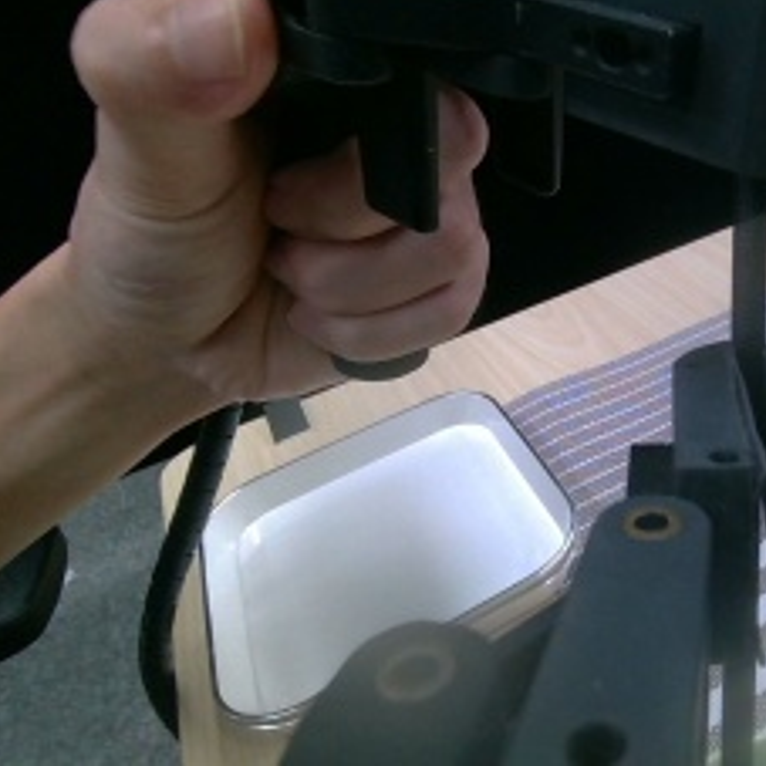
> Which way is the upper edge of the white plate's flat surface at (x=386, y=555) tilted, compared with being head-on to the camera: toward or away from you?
Away.
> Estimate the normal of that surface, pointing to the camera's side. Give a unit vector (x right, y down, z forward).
[-0.32, -0.79, -0.52]
